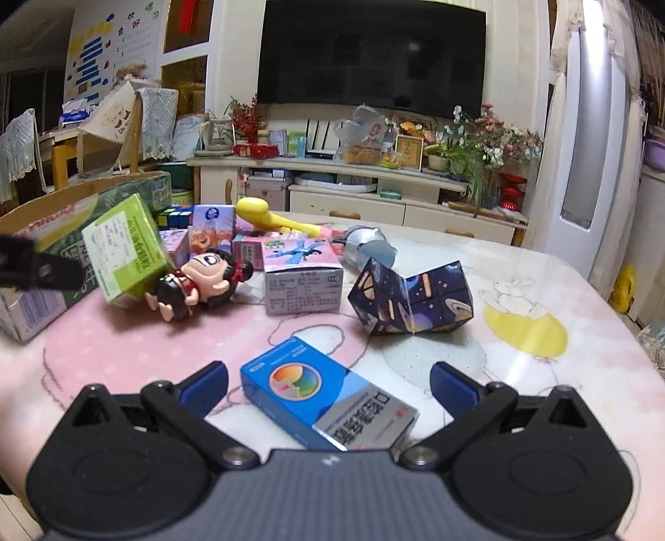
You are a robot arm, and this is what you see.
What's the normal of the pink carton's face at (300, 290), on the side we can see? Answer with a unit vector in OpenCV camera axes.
(0.23, 0.48, -0.85)
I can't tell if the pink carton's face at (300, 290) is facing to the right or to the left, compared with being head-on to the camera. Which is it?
Right
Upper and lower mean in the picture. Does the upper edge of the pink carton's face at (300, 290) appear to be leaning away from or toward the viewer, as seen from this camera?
Toward
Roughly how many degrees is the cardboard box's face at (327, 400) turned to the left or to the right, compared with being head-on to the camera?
4 degrees right
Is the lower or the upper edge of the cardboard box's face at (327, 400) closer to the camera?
Lower
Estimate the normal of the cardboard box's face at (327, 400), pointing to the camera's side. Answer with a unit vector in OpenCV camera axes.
(0.06, -0.89, -0.45)
